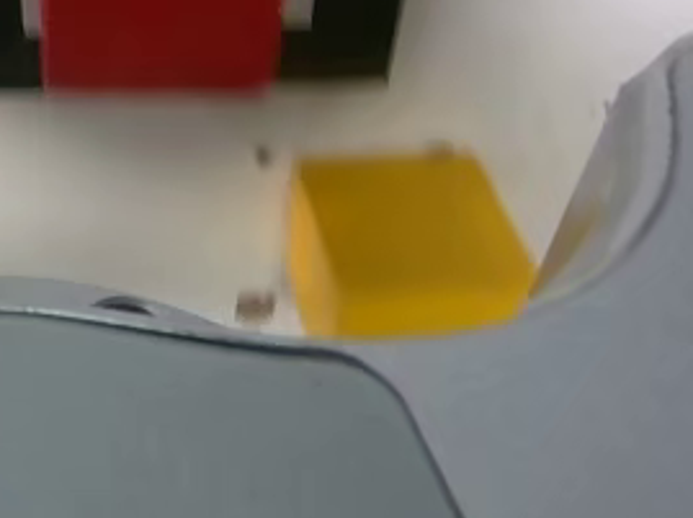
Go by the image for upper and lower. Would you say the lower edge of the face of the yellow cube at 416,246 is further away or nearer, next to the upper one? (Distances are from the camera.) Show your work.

Normal (right, down, forward): (0.11, -0.66, -0.75)
Result: nearer

